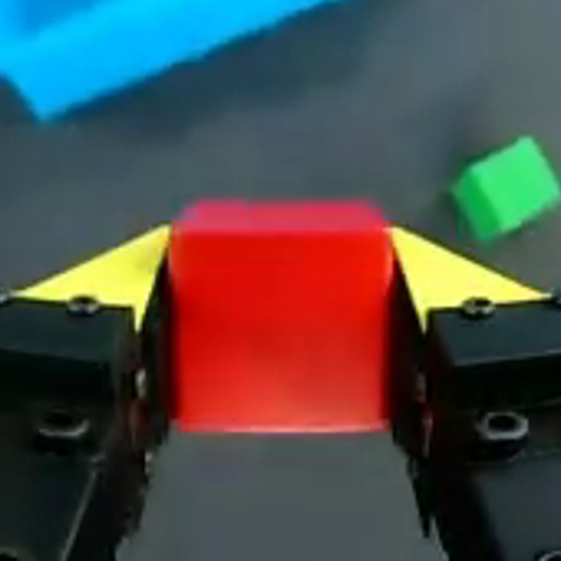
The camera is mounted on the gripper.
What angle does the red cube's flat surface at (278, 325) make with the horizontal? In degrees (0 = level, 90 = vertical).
20 degrees
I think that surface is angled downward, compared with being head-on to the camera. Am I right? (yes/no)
yes
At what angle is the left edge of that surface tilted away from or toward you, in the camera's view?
1 degree toward
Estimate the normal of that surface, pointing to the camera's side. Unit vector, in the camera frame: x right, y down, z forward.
[0.02, 0.24, -0.97]
